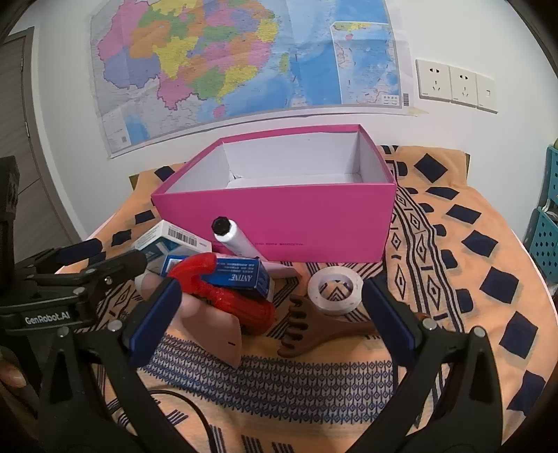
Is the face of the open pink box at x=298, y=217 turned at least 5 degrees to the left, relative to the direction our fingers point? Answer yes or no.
Yes.
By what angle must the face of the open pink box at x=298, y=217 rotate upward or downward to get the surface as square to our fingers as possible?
Turn it 24 degrees up.
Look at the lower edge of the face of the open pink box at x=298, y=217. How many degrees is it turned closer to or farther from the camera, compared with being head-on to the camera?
37 degrees farther.
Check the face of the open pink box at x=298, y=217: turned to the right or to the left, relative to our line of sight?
Left.
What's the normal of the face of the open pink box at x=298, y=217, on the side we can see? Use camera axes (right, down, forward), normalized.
x=-0.20, y=0.63, z=-0.75
